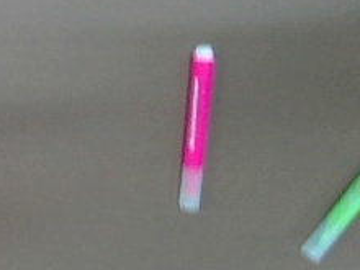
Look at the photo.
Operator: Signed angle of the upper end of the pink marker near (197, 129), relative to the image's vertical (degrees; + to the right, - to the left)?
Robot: 6
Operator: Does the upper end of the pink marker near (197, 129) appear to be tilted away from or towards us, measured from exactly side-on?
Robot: towards
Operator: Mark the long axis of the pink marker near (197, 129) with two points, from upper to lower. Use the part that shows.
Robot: (205, 44) and (188, 212)
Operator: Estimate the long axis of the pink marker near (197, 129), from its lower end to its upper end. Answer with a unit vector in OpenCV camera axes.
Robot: [0.08, -0.96, -0.29]
